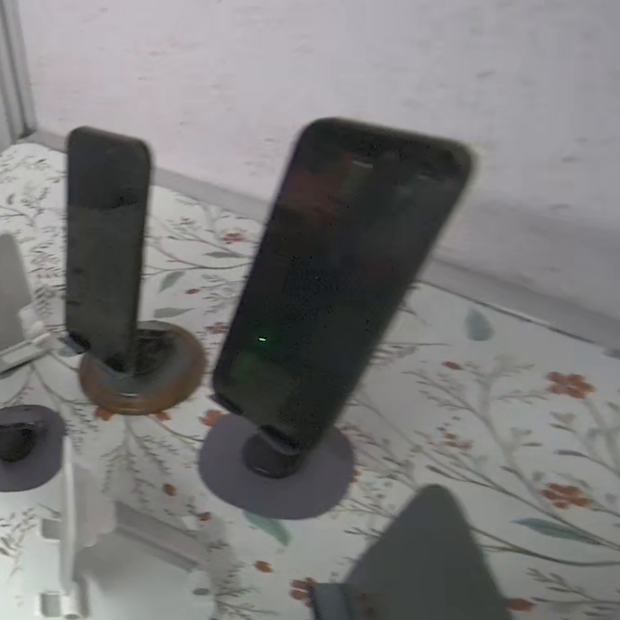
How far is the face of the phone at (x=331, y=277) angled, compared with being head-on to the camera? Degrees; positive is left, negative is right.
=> 34
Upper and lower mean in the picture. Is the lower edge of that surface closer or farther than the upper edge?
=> Farther
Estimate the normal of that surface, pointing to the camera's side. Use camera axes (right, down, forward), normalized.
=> (-0.57, 0.17, -0.80)
